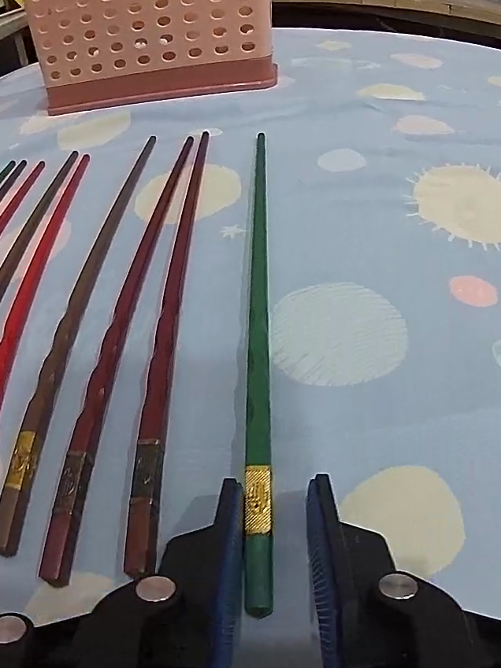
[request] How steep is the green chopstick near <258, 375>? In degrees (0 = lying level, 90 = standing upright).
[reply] 0 deg
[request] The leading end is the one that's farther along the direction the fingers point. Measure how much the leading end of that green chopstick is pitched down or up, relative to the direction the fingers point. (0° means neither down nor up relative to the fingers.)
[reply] Up by 38 deg
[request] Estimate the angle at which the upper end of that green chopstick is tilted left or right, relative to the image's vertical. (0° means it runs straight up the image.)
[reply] 0 deg
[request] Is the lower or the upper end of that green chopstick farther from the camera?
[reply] The upper end
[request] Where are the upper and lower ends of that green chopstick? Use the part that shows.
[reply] <260, 134> and <259, 617>
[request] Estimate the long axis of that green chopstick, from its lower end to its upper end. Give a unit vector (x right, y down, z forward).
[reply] x=0.01, y=-0.74, z=0.67
